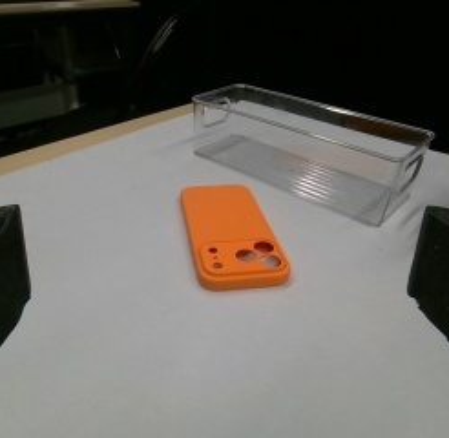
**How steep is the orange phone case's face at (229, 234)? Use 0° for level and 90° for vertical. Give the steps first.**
Normal (right, down, forward): x=0.07, y=-0.85, z=-0.53
Up: x=0.06, y=-0.84, z=-0.54
Result: 1 degree

